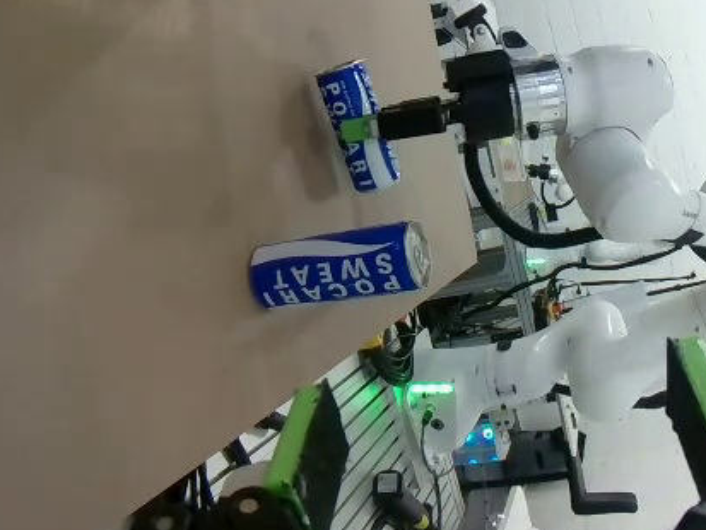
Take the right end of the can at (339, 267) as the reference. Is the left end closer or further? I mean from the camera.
Further
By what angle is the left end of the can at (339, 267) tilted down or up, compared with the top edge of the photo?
8 deg down
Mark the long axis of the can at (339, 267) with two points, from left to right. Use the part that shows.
(249, 279) and (429, 254)
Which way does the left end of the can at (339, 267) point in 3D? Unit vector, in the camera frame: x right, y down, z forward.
(-0.91, 0.13, 0.40)
